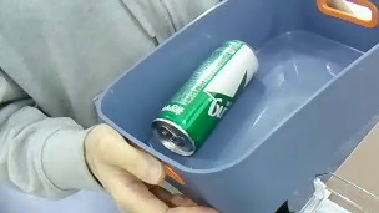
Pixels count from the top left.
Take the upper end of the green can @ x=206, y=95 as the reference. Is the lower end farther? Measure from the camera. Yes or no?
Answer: no
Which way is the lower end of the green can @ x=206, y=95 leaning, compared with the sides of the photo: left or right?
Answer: left
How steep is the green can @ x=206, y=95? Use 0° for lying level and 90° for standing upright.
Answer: 1 degree
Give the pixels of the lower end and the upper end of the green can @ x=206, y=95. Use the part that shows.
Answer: x=167, y=148 and x=247, y=44
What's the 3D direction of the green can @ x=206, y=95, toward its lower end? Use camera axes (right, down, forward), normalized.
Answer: (-0.53, 0.72, -0.45)
